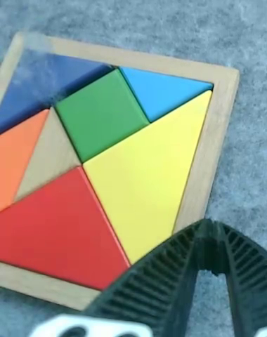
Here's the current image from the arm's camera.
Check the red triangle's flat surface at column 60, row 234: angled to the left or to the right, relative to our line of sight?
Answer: Left.
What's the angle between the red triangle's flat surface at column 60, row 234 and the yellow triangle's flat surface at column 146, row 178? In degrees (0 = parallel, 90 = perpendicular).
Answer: 2 degrees.
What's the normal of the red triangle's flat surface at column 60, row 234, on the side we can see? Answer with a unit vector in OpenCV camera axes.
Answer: (-0.34, -0.19, -0.92)
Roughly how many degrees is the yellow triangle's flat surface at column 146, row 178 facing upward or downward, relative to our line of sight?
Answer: 11 degrees up.
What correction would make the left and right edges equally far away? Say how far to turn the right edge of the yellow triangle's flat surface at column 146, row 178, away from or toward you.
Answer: Turn it 17 degrees away from me.
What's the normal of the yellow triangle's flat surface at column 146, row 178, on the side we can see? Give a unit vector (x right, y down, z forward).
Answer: (-0.32, -0.22, -0.92)
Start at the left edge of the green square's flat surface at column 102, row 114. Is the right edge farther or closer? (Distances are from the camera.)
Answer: Closer.
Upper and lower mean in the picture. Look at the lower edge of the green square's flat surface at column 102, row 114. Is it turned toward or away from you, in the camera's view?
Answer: Toward.
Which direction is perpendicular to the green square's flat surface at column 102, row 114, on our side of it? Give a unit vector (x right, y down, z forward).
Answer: (-0.34, -0.24, -0.91)
